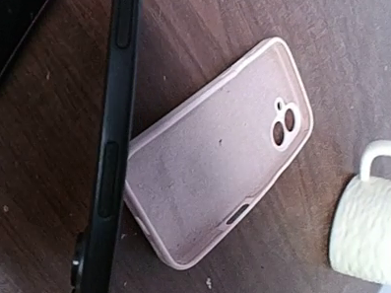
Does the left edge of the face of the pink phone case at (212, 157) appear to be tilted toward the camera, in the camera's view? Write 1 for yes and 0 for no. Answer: 1
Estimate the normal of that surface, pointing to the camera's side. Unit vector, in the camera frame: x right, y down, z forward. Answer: [0.63, 0.07, -0.77]
